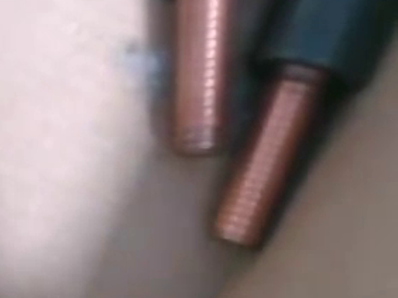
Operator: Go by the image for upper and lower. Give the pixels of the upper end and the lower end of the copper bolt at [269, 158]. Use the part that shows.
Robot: [308, 66] and [233, 242]
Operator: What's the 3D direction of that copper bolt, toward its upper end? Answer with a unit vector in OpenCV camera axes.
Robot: [0.33, -0.94, 0.11]
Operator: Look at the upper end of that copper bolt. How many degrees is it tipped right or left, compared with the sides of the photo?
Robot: right by 23 deg
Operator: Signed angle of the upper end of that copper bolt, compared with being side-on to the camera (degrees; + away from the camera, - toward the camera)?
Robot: 8
